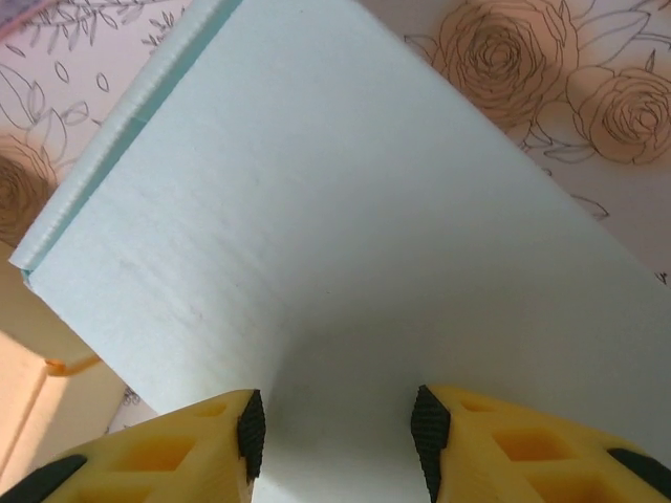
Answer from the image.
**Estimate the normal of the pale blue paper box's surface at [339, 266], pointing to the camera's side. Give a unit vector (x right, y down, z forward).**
(-0.14, 0.10, -0.98)

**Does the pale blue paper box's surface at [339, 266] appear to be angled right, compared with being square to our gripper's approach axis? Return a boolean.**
false

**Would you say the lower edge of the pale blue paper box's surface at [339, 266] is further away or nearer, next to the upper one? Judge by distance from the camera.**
further away

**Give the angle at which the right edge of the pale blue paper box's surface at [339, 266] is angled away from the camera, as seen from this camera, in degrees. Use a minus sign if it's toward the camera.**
-8

